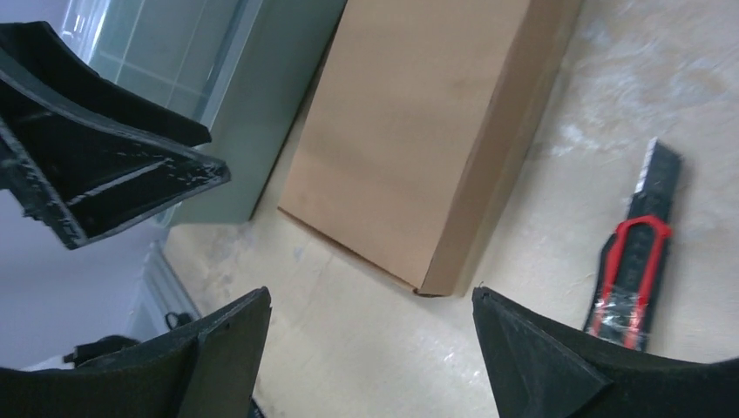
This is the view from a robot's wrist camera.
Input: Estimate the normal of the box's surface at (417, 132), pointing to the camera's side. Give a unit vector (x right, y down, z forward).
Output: x=-0.65, y=-0.16, z=-0.74
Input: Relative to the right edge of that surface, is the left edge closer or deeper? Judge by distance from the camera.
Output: Deeper.
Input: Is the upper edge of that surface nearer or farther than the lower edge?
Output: Farther.
